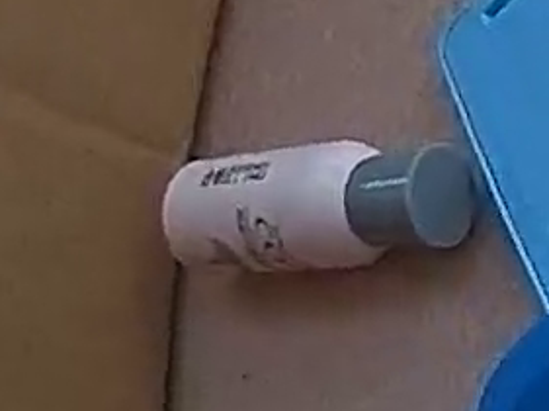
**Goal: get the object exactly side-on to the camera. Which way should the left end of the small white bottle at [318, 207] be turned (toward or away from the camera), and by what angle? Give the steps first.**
Ends: left [162, 218]; right [476, 196]
Axis, right to left (right, down, forward): (-0.67, 0.05, 0.74)
Result: turn it toward the camera by 47 degrees

